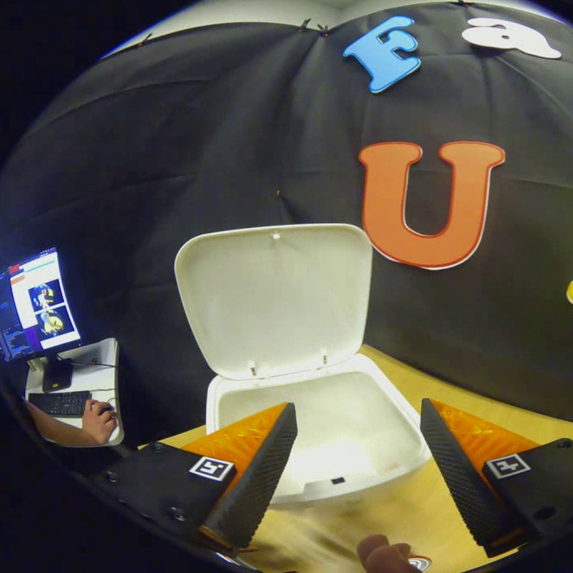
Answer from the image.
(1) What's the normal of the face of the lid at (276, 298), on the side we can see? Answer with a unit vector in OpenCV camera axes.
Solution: [0.15, 0.39, -0.91]
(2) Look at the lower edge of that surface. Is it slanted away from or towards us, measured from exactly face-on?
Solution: away
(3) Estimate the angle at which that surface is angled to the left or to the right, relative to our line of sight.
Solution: right by 7 deg
